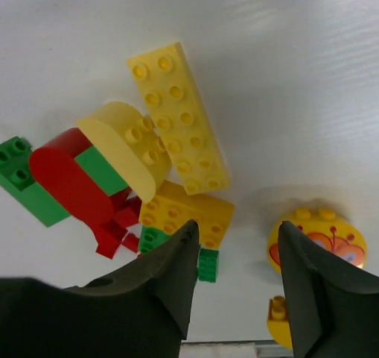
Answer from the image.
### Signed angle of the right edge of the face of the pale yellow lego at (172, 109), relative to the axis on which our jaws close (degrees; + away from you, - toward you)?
-6

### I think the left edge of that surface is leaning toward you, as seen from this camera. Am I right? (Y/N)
N

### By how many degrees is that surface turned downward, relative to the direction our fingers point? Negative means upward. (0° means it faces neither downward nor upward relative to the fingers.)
-16

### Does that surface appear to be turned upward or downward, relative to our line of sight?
downward

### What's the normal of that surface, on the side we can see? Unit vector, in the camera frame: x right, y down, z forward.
[-0.24, 0.52, -0.82]

